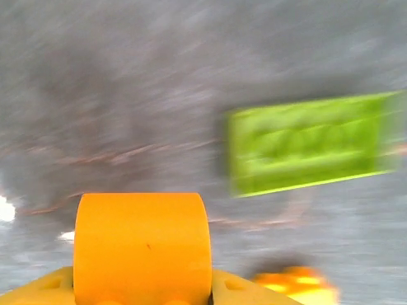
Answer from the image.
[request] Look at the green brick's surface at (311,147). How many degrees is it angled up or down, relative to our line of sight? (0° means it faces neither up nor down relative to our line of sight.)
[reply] 15° down
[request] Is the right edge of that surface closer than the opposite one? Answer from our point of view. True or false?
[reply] false
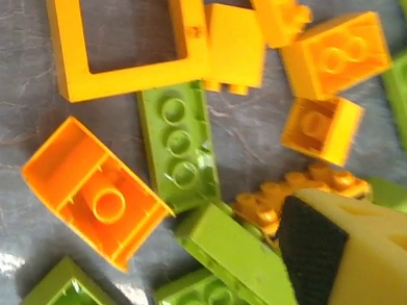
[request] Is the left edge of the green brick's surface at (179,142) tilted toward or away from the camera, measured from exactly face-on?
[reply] toward
